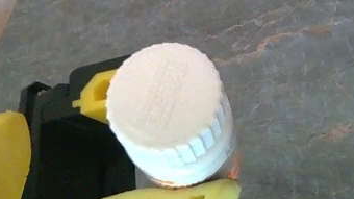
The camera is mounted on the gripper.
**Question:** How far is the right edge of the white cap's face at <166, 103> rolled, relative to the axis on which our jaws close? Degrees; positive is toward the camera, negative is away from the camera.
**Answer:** 7

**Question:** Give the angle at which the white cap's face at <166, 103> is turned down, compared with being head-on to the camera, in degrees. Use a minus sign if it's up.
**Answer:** -23

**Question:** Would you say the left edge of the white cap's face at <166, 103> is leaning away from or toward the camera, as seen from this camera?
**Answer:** away from the camera

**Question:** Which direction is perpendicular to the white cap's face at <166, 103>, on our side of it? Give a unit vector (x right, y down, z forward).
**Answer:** [-0.17, -0.39, -0.91]

